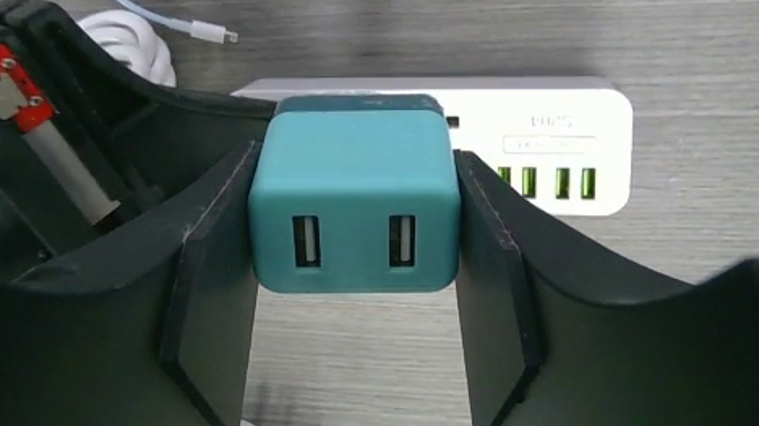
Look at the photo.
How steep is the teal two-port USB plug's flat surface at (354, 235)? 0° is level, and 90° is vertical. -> 12°
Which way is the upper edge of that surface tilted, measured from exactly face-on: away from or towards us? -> Towards
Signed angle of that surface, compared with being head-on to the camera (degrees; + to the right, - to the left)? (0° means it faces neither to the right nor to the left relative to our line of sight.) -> -3
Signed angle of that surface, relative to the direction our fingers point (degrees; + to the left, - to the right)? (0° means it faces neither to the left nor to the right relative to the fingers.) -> 1
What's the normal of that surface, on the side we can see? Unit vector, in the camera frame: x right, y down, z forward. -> x=-0.01, y=0.50, z=-0.87
